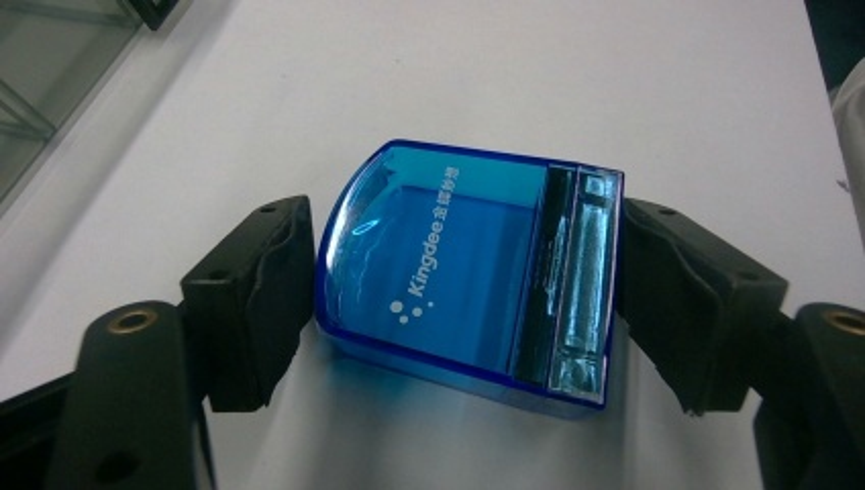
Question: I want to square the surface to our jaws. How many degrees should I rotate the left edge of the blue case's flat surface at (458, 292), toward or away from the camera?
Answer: turn it 6° toward the camera

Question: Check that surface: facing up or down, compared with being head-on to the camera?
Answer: up

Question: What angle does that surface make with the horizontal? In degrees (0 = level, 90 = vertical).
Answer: 6°

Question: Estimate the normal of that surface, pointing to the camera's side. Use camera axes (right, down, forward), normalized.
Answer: (-0.11, -0.49, -0.87)

